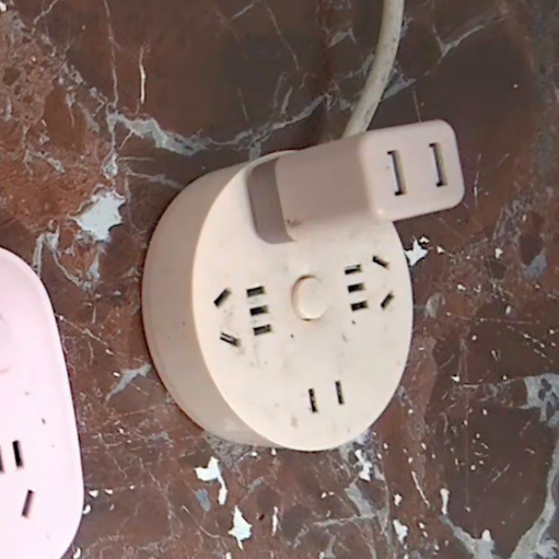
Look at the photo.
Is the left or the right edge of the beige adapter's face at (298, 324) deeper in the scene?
the right edge
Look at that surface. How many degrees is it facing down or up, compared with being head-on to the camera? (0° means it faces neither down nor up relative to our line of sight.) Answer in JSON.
{"direction": "up", "degrees": 4}
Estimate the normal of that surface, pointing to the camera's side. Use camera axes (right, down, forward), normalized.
(0.70, -0.09, -0.71)
